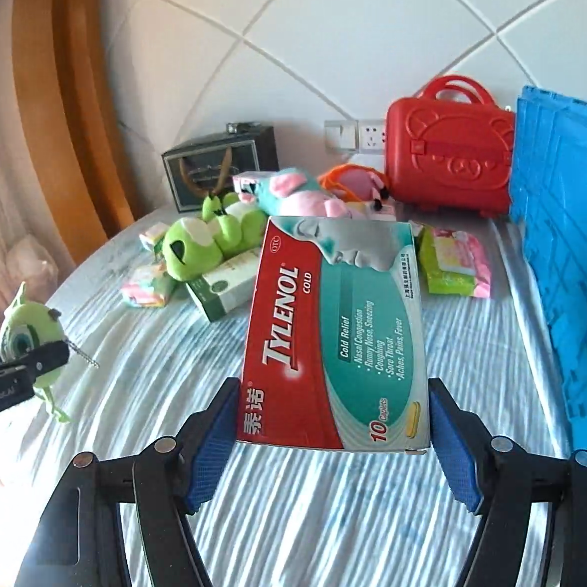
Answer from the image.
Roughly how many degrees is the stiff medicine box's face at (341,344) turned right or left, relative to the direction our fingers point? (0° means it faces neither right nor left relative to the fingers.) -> 1° right
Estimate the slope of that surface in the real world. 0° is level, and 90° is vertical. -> 22°
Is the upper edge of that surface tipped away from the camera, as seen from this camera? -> yep
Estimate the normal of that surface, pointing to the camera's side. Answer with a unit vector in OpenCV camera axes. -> x=-0.10, y=-0.46, z=-0.88
